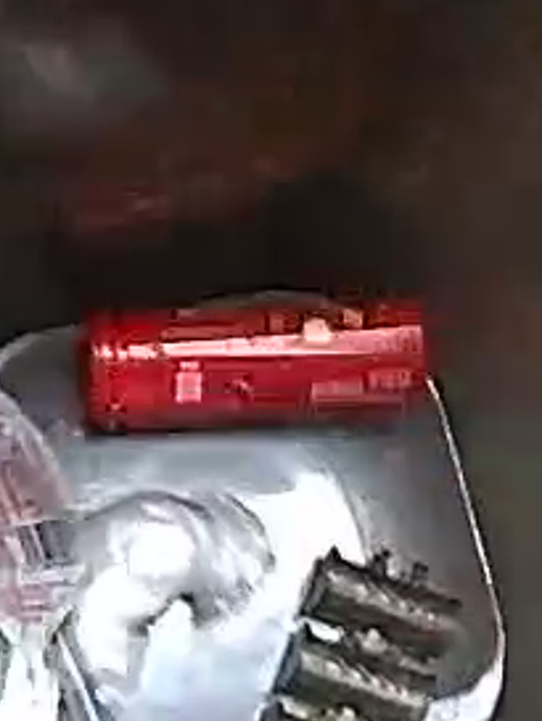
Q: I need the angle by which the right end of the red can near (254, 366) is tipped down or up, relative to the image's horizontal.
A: 4° up.
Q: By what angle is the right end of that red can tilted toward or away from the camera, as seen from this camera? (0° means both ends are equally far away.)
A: 9° away.
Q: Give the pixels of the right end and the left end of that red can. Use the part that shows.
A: (427, 353) and (81, 376)
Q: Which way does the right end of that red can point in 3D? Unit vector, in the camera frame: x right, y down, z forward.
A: [0.98, -0.07, 0.17]
